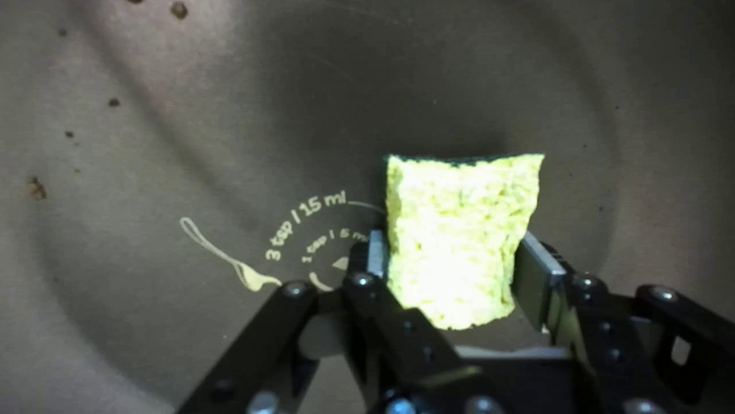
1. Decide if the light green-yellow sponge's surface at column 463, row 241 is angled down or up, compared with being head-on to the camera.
Down.
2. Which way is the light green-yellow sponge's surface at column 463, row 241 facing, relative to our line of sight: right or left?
Right.
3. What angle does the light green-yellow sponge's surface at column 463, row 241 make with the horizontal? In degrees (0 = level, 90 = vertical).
8°.
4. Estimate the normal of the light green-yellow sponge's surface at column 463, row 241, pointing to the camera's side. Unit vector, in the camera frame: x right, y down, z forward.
[0.10, 0.32, -0.94]
